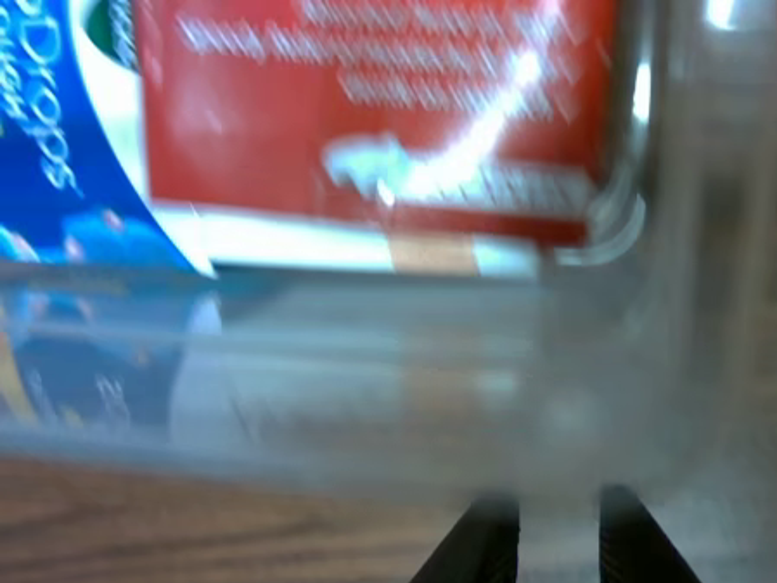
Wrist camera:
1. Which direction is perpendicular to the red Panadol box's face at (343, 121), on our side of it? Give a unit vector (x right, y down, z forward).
[-0.42, 0.26, -0.87]
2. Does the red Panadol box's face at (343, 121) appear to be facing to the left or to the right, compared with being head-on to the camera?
Left.
